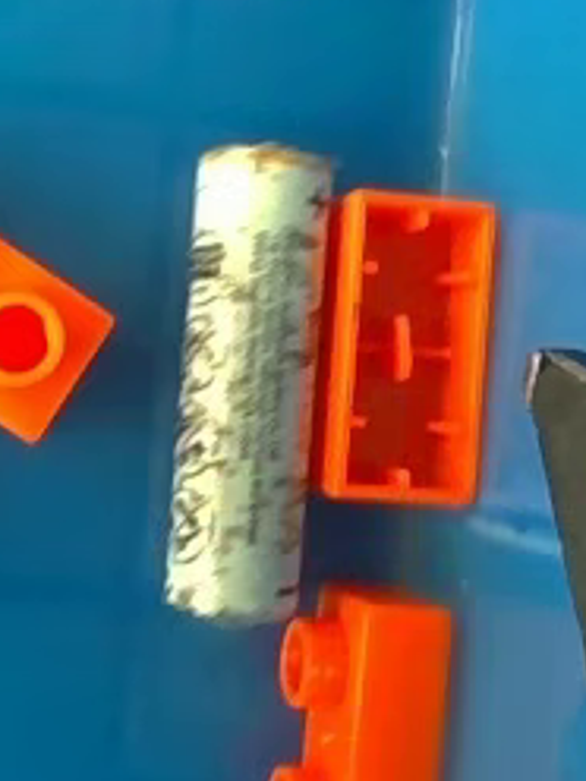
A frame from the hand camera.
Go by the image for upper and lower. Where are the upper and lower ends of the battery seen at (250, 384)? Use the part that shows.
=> (268, 145) and (231, 624)
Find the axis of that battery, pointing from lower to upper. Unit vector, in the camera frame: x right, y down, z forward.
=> x=0.08, y=-1.00, z=0.00
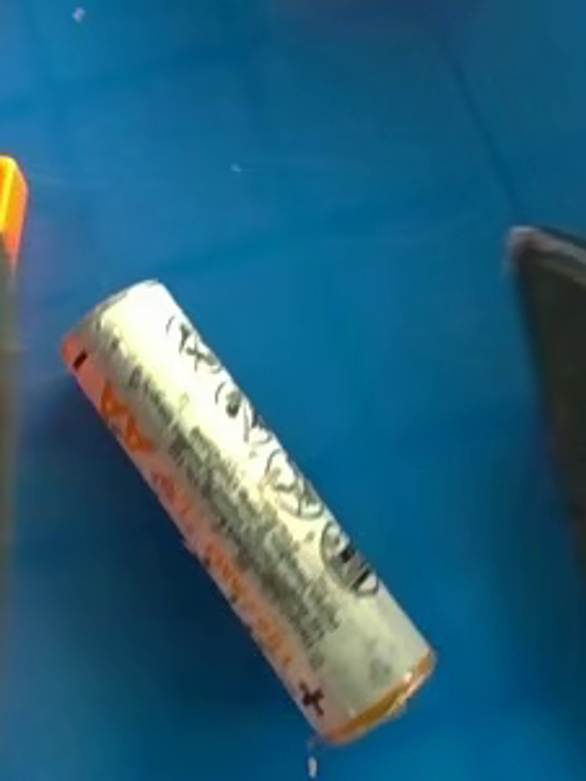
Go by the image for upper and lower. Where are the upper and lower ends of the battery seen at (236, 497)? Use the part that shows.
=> (105, 301) and (386, 720)
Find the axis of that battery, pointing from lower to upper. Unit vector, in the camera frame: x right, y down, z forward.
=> x=-0.58, y=-0.82, z=0.00
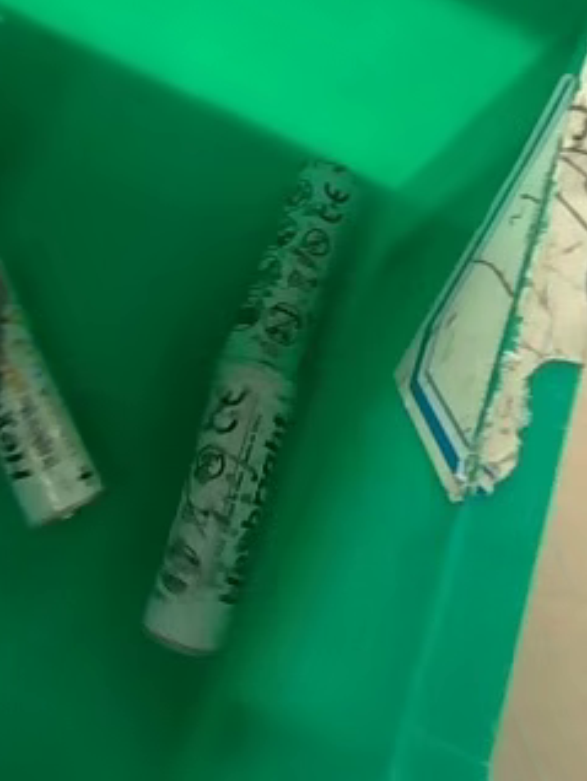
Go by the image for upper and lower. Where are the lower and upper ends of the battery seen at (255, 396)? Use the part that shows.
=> (176, 649) and (327, 162)
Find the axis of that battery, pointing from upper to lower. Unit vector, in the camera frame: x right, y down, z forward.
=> x=-0.27, y=0.90, z=-0.33
